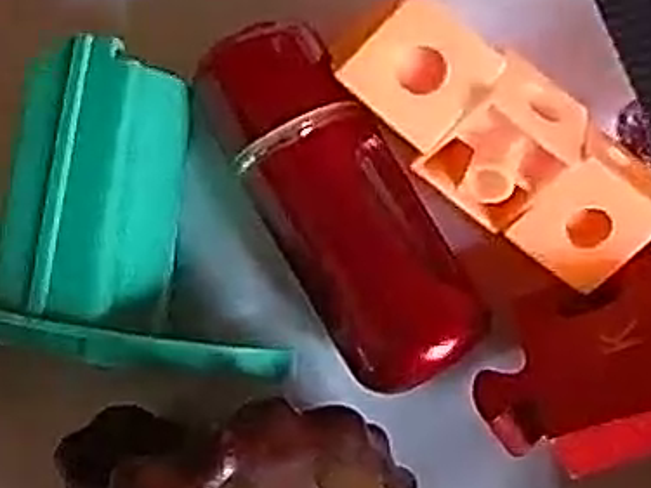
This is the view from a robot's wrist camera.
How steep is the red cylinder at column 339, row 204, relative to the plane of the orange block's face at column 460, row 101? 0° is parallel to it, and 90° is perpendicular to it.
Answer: 19°
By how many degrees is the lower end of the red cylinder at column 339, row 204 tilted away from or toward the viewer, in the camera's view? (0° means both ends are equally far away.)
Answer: toward by 8°
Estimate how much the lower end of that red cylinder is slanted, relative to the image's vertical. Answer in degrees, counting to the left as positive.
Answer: -30
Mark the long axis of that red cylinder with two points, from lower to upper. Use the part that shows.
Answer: column 439, row 372 and column 243, row 29
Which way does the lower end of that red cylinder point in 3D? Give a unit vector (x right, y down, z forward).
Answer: (0.46, 0.88, -0.11)
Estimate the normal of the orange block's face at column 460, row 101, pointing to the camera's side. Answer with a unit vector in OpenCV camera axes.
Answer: (0.00, 0.25, -0.97)
